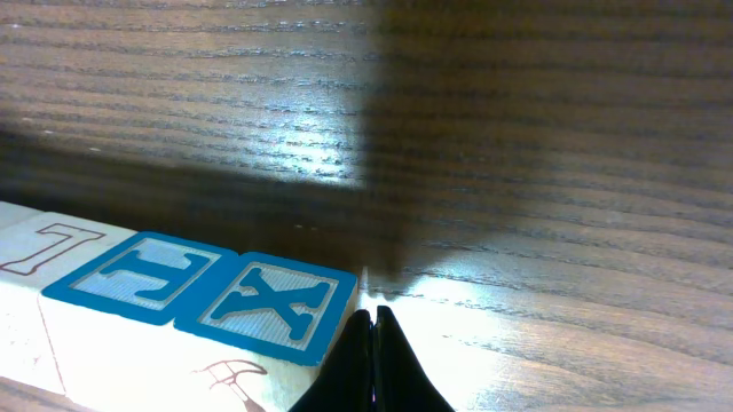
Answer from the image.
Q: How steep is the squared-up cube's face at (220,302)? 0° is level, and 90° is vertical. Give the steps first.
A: Normal (right, down, forward): x=0.08, y=-0.84, z=-0.54
Up: x=-0.19, y=0.44, z=-0.88
Result: 85 degrees
